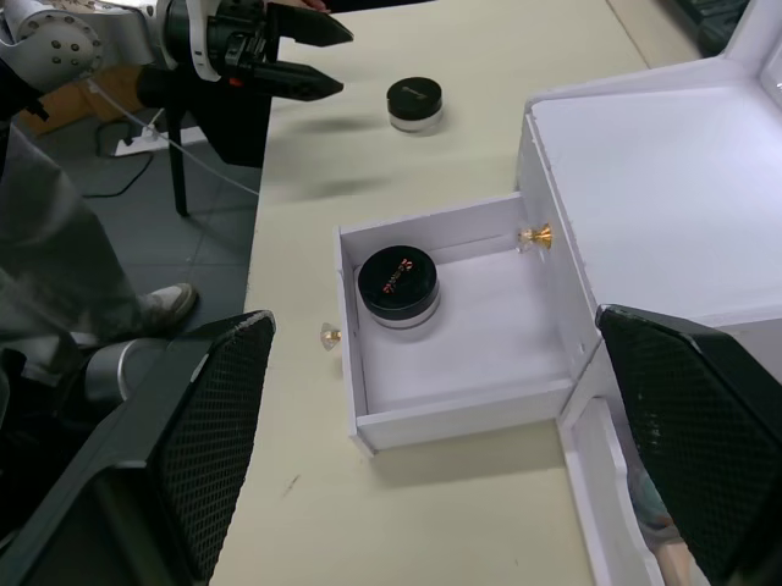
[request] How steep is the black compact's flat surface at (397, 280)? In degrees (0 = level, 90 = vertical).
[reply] 4 deg
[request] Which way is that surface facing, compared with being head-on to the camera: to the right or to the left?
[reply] left
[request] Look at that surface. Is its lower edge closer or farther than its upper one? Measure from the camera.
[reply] closer
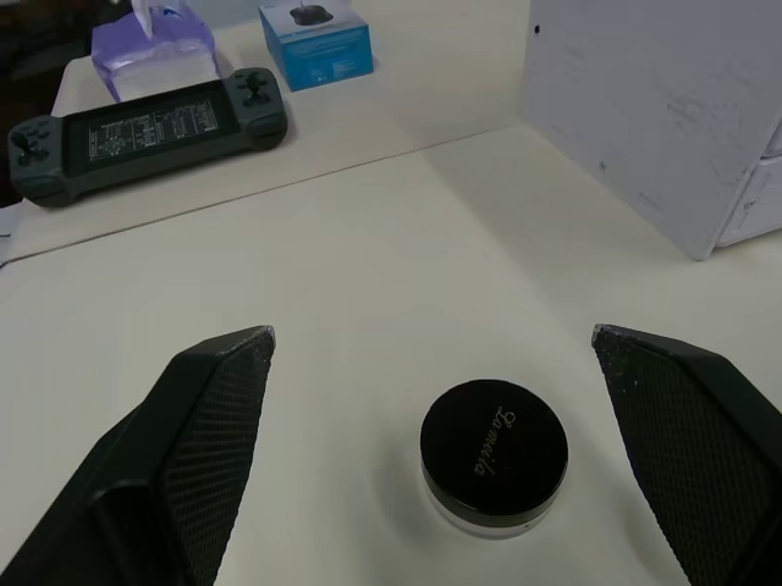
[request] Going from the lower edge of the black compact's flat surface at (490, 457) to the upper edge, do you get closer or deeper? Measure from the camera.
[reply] deeper
